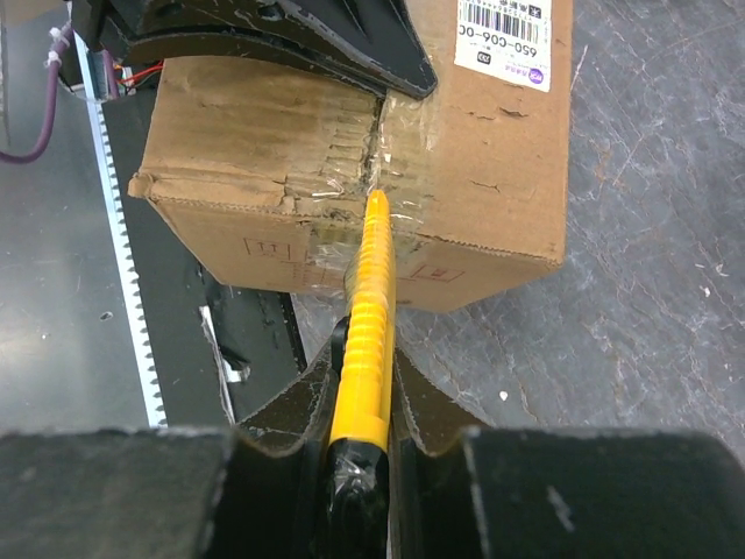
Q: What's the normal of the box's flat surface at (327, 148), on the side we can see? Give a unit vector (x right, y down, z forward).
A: x=0.10, y=-0.13, z=-0.99
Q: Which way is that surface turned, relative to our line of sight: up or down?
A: Up.
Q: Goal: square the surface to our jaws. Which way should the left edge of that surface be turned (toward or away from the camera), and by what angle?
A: Turn it 5° away from the camera.
